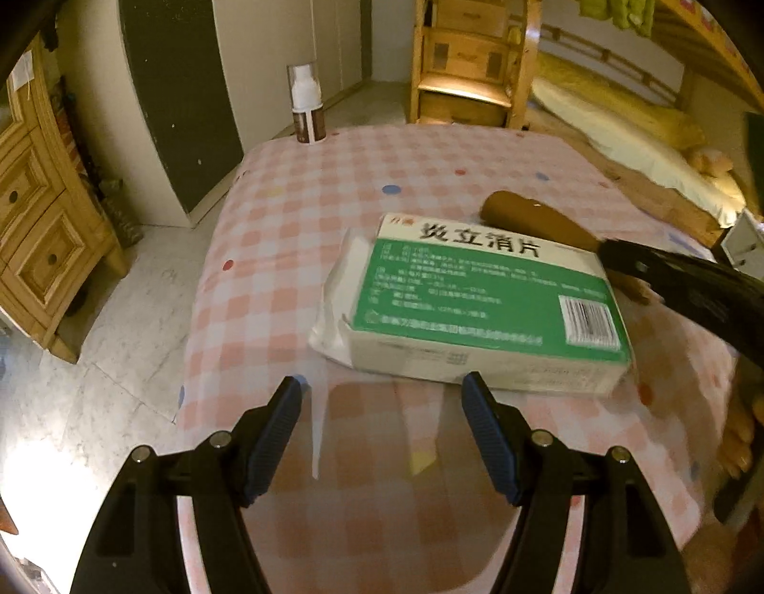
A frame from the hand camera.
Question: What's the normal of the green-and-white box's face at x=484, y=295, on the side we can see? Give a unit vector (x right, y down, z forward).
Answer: [0.00, -0.62, -0.78]

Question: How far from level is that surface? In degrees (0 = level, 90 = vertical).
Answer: 1°.

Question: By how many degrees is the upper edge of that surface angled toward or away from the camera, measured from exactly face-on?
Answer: Away from the camera by 40°.

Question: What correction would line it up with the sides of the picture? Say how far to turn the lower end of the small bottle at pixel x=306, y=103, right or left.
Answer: Turn it left by 8°.

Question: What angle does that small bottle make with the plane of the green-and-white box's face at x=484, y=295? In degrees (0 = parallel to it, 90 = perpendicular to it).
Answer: 82°.

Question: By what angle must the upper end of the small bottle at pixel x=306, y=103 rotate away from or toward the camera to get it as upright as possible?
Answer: Turn it toward the camera by 9°.

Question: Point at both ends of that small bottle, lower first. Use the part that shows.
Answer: x=312, y=143 and x=301, y=63

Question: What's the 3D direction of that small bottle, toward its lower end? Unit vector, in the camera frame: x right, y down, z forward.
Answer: [0.04, 0.72, 0.70]

